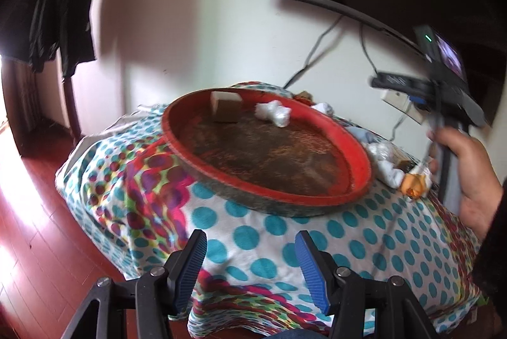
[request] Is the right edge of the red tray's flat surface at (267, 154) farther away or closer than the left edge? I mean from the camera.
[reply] Farther away.
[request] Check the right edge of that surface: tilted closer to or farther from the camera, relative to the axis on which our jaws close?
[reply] Farther from the camera.
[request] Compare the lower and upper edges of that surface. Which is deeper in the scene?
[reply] The upper edge.
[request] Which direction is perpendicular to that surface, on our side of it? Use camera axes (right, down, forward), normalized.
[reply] (0.22, -0.77, -0.61)
